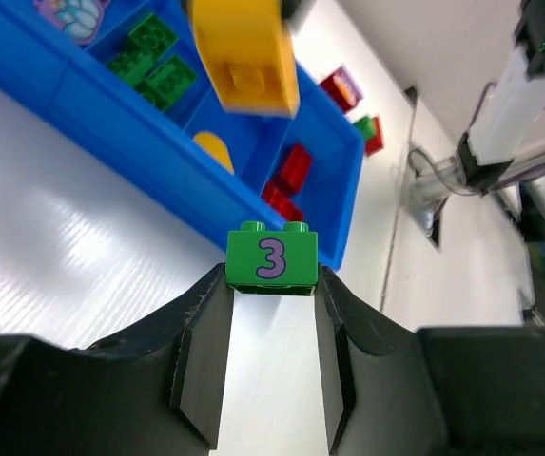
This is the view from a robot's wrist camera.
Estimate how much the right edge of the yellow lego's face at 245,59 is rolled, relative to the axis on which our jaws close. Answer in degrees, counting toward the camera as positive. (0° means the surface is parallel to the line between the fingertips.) 14
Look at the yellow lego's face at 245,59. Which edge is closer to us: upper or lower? Upper
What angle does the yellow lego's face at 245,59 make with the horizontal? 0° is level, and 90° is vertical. 82 degrees
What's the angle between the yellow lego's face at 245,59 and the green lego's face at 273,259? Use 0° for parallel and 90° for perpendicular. 57 degrees
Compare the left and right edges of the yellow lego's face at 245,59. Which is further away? Left
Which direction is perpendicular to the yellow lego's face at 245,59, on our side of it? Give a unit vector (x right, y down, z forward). (-0.26, 0.63, -0.73)
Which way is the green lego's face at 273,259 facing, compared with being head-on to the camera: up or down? Up
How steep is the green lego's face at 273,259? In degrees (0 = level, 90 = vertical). 45 degrees
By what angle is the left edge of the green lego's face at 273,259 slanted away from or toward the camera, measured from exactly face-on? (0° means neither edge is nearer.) 4 degrees away
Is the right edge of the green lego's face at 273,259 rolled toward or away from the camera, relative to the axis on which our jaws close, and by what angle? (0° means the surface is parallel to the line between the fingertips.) 2 degrees toward
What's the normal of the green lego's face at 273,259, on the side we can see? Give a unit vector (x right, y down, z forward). (-0.07, -0.28, -0.96)
